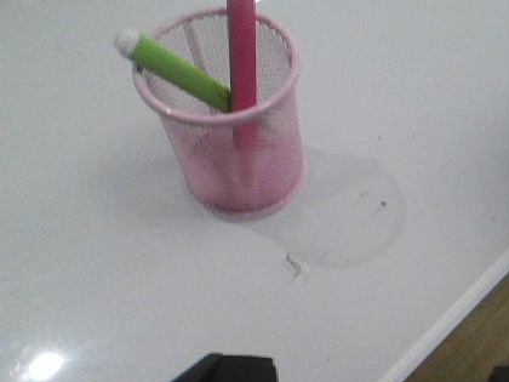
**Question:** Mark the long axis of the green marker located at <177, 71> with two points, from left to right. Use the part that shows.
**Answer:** <116, 36> and <234, 104>

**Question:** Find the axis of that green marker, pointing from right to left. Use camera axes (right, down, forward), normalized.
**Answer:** [-0.69, -0.29, -0.66]

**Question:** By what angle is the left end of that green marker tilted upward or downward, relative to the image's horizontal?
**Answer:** up by 30 degrees

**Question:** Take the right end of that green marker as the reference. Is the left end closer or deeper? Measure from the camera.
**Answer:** closer

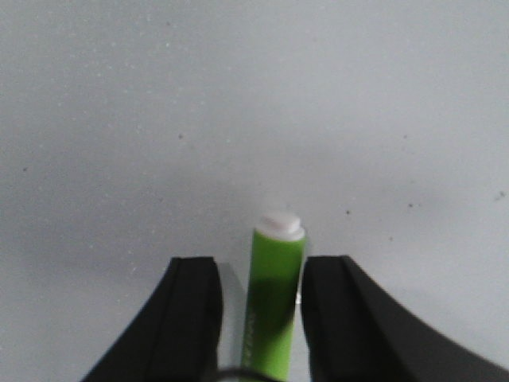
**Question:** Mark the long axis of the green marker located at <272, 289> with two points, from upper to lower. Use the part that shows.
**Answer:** <281, 212> and <262, 376>

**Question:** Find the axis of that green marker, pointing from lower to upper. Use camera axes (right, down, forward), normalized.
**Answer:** [0.09, -0.95, -0.30]

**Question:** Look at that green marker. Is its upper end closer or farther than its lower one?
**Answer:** closer

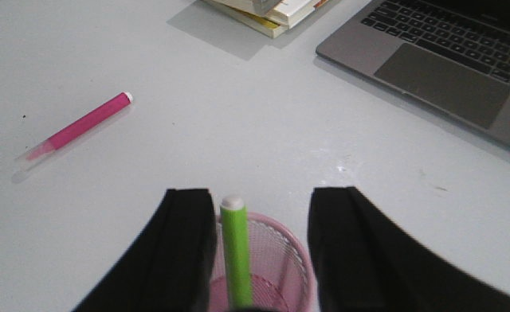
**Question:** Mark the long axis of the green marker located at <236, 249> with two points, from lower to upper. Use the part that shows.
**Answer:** <239, 308> and <233, 195>

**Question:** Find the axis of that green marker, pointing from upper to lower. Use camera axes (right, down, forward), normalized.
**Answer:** [0.04, 0.92, 0.40]

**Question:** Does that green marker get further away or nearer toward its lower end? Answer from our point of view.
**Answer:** further away

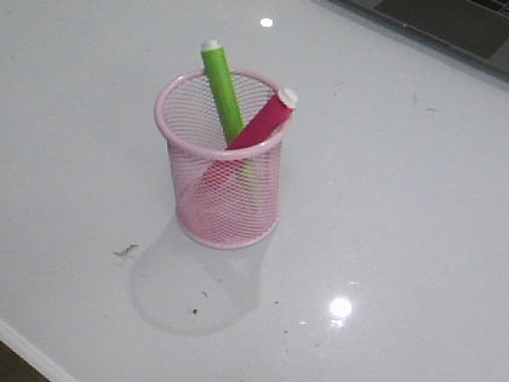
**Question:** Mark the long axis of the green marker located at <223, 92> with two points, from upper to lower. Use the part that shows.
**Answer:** <209, 40> and <237, 141>

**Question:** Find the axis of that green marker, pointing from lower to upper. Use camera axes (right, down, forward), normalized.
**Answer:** [-0.26, -0.92, -0.29]

